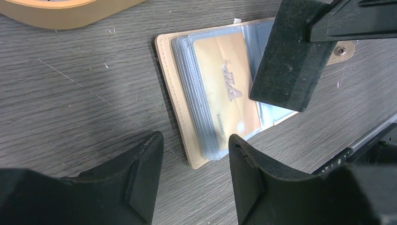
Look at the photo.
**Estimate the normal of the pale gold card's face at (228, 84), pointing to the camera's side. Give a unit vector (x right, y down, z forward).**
(0.54, 0.04, -0.84)

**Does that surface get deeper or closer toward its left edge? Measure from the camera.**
closer

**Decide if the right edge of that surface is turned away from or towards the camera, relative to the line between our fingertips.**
away

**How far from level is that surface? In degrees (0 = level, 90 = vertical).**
4 deg

